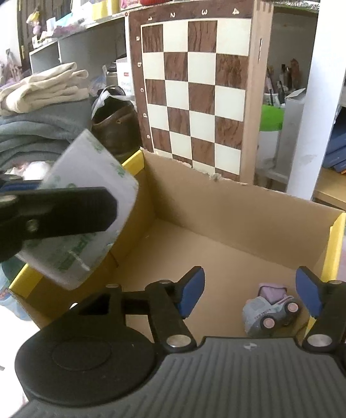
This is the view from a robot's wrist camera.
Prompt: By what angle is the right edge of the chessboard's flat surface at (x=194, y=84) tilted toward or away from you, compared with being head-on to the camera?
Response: 37° toward

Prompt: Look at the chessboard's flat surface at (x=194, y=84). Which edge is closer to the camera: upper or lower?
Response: Upper

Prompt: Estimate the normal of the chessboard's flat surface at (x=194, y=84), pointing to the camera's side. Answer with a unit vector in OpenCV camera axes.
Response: [-0.61, 0.62, -0.50]

